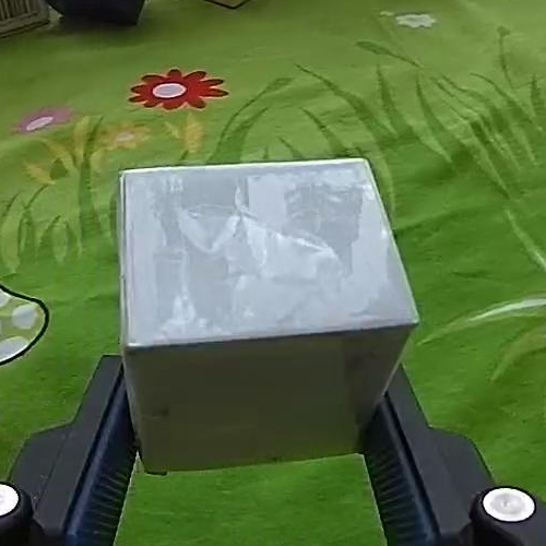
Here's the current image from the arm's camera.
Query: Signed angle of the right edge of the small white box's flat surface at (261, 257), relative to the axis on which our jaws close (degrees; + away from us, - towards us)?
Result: 2
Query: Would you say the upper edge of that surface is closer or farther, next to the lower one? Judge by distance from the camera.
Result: farther
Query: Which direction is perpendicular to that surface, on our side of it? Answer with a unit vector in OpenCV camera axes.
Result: x=0.08, y=-0.58, z=-0.81
